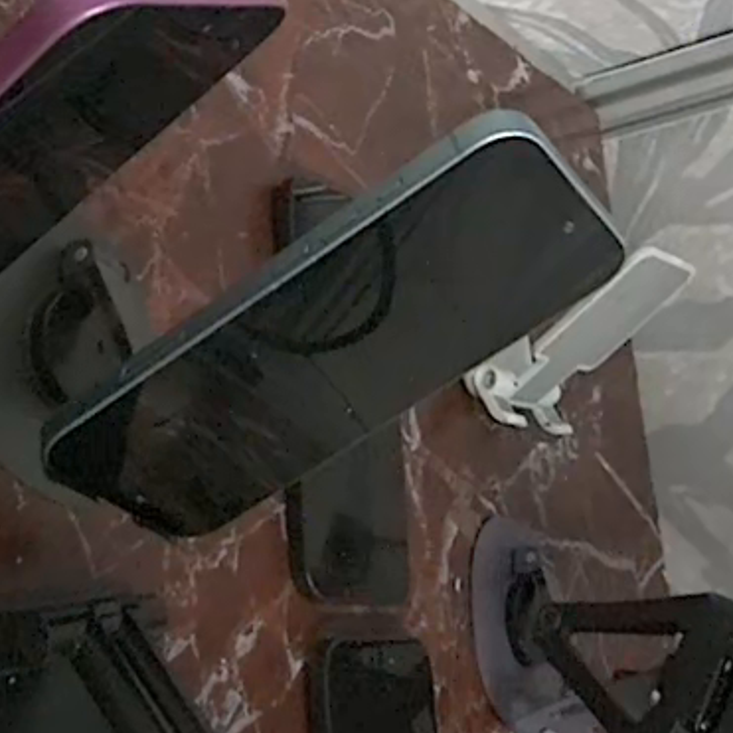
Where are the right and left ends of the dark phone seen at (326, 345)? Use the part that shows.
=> (580, 175) and (71, 516)
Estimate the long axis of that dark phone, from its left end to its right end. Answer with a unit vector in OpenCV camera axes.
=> (0.82, -0.50, -0.29)
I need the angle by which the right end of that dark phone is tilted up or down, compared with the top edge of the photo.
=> 34° up
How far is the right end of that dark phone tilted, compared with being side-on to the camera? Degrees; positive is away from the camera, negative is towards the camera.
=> -19
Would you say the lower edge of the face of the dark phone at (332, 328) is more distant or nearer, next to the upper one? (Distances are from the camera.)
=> More distant
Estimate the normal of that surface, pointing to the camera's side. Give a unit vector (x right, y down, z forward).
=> (0.28, 0.78, -0.57)
